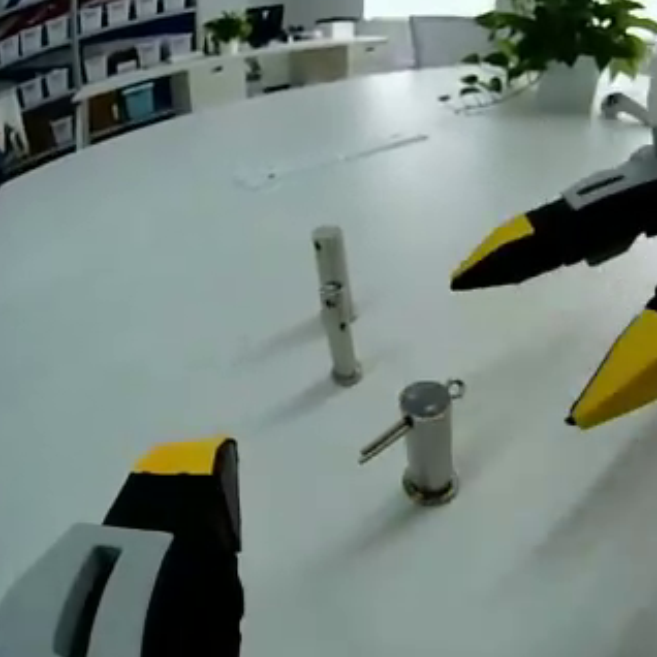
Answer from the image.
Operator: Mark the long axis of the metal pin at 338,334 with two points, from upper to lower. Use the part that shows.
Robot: 327,282 and 350,385
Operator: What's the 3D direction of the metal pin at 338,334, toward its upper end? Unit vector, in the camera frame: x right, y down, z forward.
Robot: (-0.17, -0.75, -0.64)
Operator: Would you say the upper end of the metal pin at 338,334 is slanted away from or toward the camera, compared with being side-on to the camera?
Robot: Toward.
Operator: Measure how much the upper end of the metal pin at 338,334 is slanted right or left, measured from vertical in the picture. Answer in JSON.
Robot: {"direction": "left", "degrees": 12}
